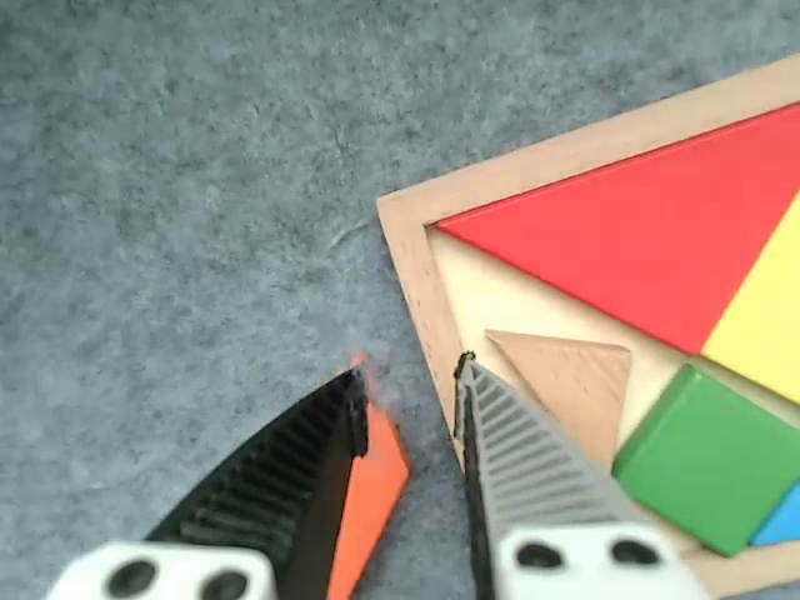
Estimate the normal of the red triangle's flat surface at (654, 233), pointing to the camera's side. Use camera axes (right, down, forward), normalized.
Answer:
[-0.09, 0.12, -0.99]
